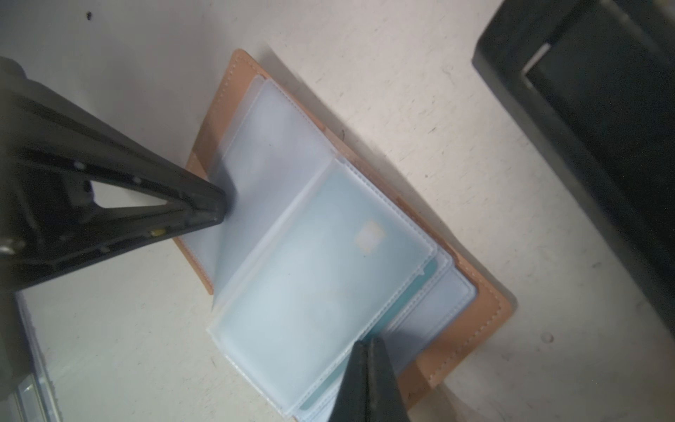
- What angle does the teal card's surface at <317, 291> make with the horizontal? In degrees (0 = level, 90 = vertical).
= 4°
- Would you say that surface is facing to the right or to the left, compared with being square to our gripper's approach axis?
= left
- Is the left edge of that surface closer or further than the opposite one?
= further
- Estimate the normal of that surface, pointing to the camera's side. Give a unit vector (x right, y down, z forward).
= [-0.32, -0.01, -0.95]
